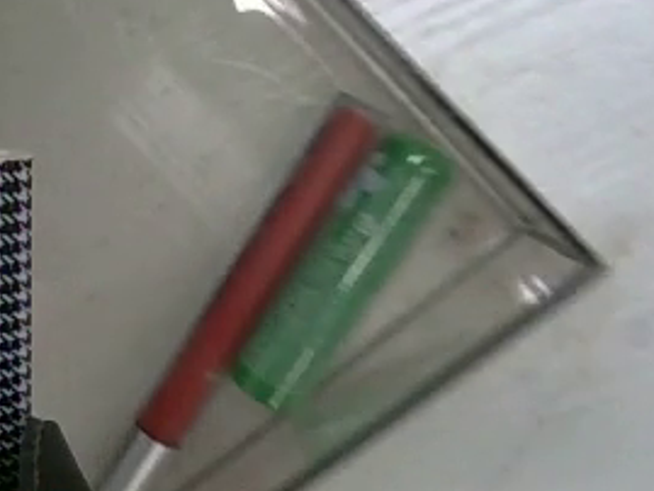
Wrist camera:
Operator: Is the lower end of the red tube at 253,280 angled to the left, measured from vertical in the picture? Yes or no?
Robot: yes
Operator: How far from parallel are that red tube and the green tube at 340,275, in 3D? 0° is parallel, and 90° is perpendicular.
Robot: 2 degrees
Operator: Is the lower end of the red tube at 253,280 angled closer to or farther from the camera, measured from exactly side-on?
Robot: farther
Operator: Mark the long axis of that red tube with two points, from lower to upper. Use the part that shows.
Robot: 150,437 and 362,113
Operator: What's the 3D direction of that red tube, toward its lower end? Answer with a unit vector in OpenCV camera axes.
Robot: x=-0.54, y=0.83, z=0.13
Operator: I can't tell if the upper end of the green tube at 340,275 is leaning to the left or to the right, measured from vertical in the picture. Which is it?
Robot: right
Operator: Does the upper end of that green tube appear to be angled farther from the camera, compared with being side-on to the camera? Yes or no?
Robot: no
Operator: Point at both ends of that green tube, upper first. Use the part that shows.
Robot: 425,142 and 259,401
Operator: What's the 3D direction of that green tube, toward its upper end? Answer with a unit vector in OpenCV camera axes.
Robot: x=0.51, y=-0.85, z=-0.15
